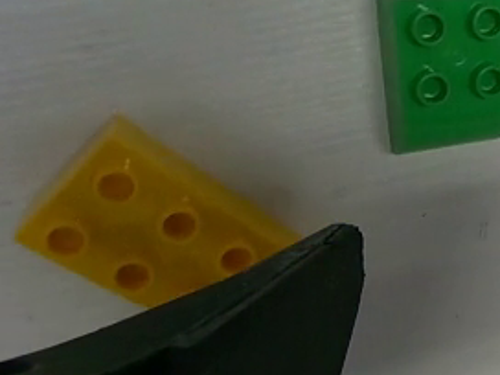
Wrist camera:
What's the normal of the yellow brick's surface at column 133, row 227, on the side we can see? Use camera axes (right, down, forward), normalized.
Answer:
[0.07, 0.33, -0.94]
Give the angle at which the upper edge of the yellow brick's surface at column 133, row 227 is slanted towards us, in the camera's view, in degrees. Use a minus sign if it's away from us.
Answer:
22
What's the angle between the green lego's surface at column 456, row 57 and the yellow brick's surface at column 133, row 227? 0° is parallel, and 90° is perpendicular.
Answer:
3 degrees
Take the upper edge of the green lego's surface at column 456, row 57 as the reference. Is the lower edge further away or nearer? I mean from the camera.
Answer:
further away
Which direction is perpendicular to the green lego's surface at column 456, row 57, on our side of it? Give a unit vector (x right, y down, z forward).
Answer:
[0.04, 0.36, -0.93]
